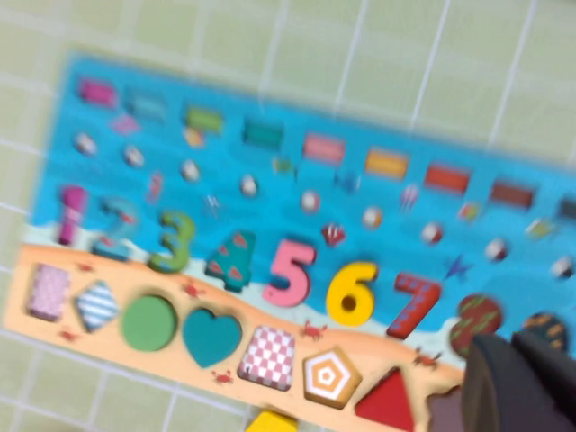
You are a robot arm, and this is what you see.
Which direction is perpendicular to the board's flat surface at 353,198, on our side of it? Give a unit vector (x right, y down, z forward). x=-0.08, y=-0.06, z=-1.00
